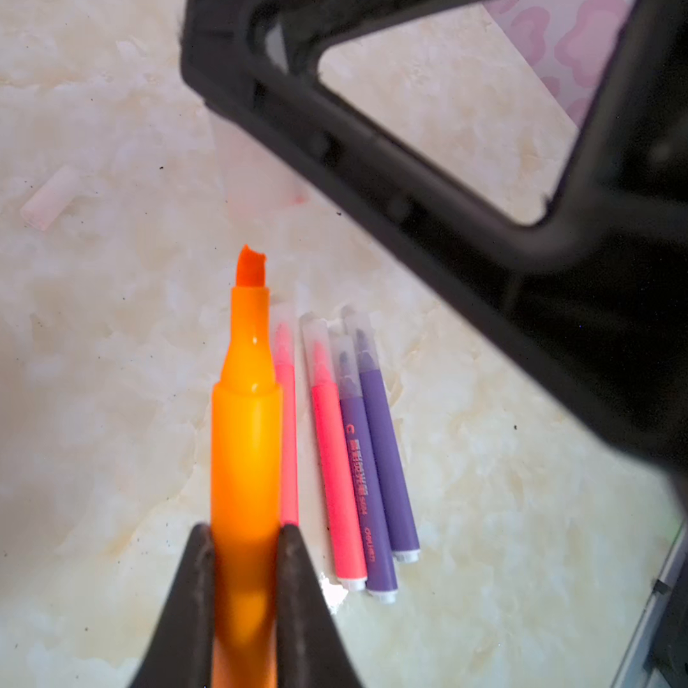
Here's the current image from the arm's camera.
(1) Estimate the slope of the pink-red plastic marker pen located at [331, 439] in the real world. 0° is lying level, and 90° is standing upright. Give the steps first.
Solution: Ends: upper [312, 313]; lower [353, 590]
Axis, lower to upper (right, down, forward): (-0.16, -0.95, 0.26)
Up: (0.53, -0.30, -0.80)
Result: 1 degree
